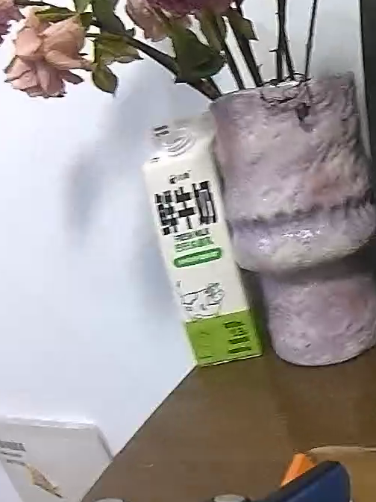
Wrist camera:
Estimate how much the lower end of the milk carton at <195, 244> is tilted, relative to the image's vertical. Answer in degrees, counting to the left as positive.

-13

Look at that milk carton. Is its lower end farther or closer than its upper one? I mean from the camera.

Farther.

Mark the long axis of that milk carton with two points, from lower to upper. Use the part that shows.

<229, 366> and <172, 119>

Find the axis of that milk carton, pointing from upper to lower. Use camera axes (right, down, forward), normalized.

x=0.26, y=0.95, z=0.17

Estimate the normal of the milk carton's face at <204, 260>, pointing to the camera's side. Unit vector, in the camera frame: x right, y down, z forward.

x=-0.34, y=0.26, z=-0.90

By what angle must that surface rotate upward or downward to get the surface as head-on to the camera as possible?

Turn it up by 17°.

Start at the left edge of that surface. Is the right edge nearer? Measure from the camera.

Yes.

